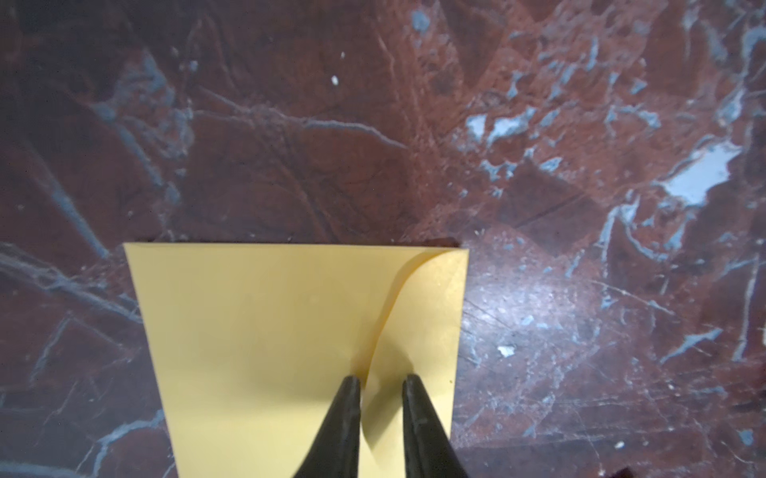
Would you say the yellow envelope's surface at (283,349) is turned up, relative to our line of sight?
No.
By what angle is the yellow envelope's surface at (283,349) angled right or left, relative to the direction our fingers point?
Left by 1°.
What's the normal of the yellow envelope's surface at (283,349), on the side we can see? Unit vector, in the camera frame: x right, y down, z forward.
(-0.01, 0.25, -0.97)
